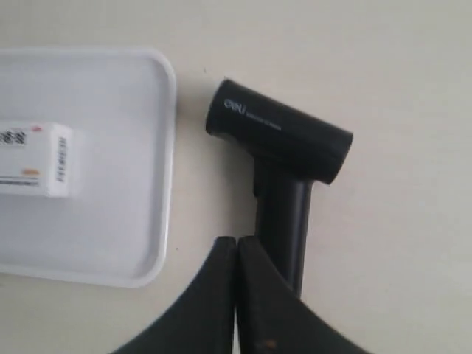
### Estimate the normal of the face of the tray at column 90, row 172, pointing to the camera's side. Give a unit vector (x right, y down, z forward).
[-0.18, -0.01, -0.98]

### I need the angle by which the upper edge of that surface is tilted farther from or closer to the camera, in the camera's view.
Farther by 2°.

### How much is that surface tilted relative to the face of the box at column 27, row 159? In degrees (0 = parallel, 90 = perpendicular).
1°.

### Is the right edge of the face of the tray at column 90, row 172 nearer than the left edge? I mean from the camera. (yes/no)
Yes.

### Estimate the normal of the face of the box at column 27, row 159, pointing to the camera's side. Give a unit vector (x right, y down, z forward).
[-0.16, -0.02, -0.99]

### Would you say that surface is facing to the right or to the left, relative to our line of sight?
Left.

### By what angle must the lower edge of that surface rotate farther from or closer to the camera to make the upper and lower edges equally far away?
Turn it farther from the camera by 5°.

